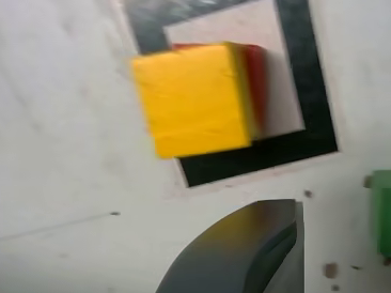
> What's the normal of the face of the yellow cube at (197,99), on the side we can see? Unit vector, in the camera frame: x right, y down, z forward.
[-0.27, 0.21, -0.94]
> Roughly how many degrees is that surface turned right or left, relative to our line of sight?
15 degrees left
